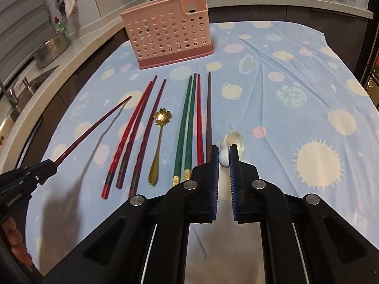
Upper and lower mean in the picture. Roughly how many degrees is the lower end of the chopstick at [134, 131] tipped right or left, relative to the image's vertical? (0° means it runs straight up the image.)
18 deg left
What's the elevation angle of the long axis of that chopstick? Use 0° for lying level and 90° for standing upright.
0 deg
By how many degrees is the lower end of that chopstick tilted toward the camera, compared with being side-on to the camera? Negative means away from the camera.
36
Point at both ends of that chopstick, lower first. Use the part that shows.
[119, 188] and [156, 75]
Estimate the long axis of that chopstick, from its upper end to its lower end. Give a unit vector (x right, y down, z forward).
x=-0.08, y=0.84, z=-0.54
